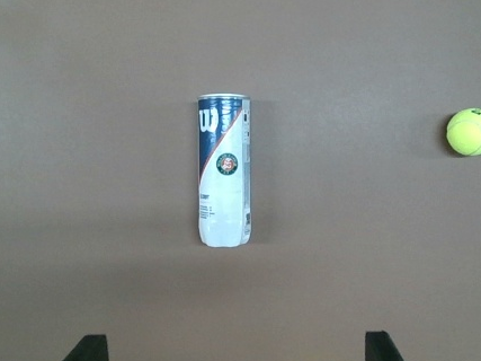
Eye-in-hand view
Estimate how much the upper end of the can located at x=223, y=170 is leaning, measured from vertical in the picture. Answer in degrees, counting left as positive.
0
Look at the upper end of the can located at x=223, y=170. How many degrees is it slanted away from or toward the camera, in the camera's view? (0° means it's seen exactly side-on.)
5° toward
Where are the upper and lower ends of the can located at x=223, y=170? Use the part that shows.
x=224, y=93 and x=223, y=246
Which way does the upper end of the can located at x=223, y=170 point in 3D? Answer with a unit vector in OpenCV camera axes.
(0.01, -0.99, -0.11)
